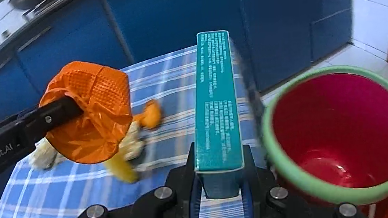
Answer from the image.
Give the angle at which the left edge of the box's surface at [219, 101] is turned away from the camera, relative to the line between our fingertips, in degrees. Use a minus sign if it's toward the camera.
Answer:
3
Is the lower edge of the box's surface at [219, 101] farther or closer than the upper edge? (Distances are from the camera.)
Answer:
closer
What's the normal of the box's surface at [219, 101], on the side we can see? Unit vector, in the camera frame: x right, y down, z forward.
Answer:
x=-0.15, y=-0.55, z=-0.82
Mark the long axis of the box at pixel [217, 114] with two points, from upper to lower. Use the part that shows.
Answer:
[212, 30] and [222, 198]
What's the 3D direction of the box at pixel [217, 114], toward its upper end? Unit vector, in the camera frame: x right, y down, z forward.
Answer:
x=0.01, y=-0.84, z=0.54
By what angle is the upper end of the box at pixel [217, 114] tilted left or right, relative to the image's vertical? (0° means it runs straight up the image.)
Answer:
left by 3 degrees
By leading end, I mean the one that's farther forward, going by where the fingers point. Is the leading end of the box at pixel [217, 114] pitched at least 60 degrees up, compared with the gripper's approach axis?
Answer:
no
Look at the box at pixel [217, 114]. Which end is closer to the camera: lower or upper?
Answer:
the lower end
